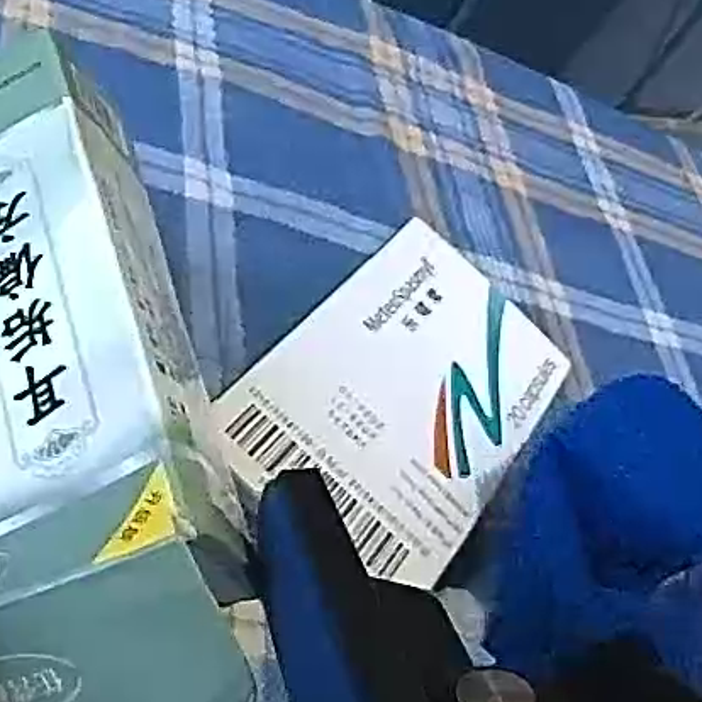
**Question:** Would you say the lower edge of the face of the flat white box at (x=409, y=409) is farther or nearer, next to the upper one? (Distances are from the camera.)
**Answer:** nearer

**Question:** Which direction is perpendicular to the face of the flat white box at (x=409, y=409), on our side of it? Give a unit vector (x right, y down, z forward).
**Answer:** (0.50, -0.56, -0.66)

